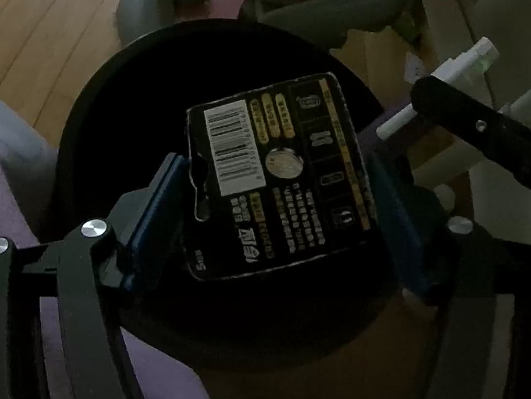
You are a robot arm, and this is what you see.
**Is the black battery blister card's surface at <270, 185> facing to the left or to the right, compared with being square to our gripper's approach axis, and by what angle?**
to the left by 3°

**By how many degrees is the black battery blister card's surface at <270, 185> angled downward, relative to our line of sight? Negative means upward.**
-3

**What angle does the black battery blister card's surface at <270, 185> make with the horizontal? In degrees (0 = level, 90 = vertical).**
26°

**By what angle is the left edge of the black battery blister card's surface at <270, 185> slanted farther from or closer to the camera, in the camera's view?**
farther from the camera by 3°

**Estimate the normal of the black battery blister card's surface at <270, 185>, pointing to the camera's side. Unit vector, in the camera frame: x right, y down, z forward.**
[-0.06, -0.02, -1.00]

